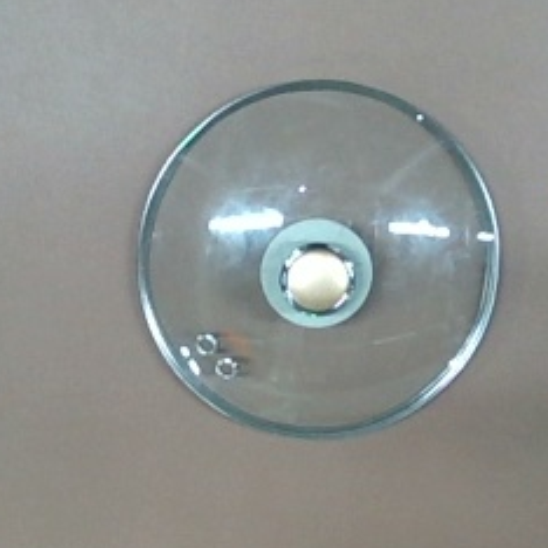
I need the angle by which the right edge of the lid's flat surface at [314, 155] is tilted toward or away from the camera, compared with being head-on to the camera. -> 2 degrees away from the camera
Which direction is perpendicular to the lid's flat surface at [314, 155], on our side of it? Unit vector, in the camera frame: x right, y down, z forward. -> (-0.01, 0.13, -0.99)
